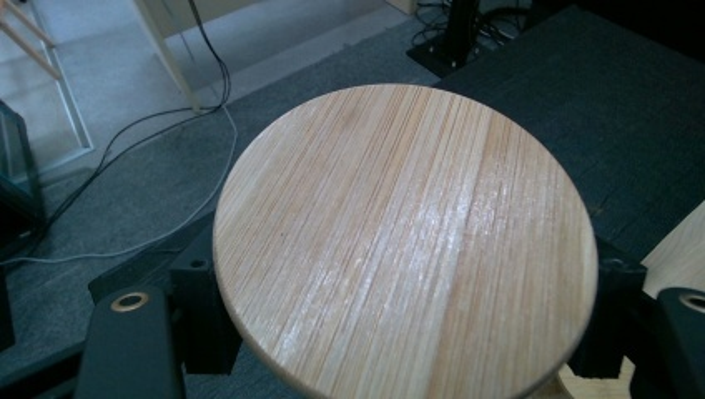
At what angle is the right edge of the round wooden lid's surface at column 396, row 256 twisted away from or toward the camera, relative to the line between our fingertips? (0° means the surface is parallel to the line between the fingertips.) 0 deg.
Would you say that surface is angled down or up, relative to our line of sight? Up.
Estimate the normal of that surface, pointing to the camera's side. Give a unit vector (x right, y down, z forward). x=0.00, y=-0.56, z=-0.83
